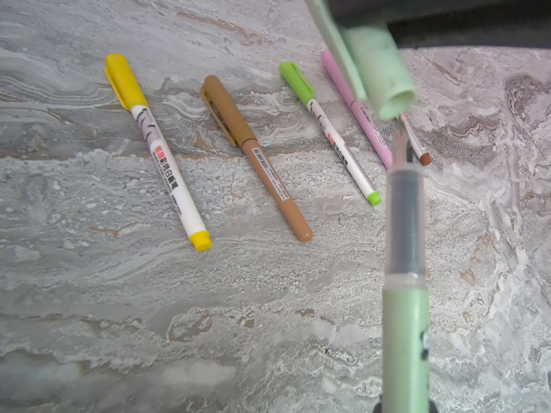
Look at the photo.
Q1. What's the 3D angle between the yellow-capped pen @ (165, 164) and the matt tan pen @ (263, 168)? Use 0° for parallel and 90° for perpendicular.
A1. 5°

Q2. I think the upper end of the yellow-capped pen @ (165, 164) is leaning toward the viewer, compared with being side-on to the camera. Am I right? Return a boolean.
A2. False

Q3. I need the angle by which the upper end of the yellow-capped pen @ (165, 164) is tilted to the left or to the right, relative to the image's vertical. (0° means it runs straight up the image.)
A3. Left by 26°

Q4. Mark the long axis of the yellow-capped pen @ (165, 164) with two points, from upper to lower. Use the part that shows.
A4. (111, 54) and (206, 249)

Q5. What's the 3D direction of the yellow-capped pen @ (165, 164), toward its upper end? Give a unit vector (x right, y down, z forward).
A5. (-0.41, -0.79, 0.46)

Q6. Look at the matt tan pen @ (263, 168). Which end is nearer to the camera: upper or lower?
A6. Lower

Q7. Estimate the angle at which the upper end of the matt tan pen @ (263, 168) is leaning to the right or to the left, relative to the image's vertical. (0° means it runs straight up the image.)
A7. Left by 33°

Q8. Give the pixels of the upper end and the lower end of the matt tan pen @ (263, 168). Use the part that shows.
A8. (203, 77) and (310, 239)

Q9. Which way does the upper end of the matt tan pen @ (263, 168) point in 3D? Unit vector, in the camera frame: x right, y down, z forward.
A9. (-0.48, -0.77, 0.43)

